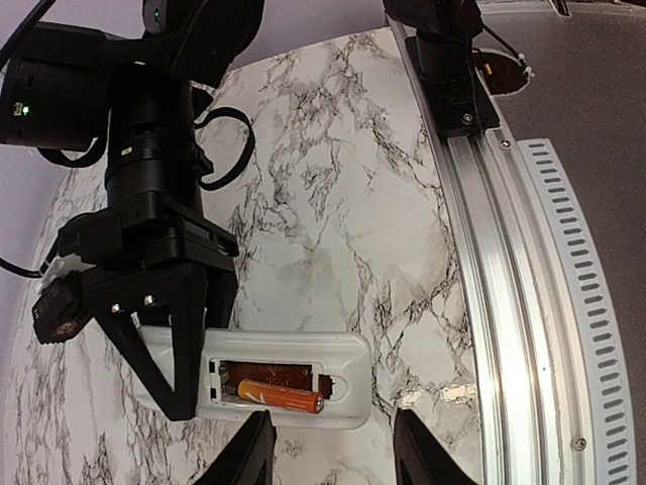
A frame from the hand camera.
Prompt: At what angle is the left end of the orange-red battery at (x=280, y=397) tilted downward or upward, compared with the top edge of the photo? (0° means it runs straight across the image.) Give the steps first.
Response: Ends: left (x=238, y=387); right (x=322, y=405)
Result: up by 12 deg

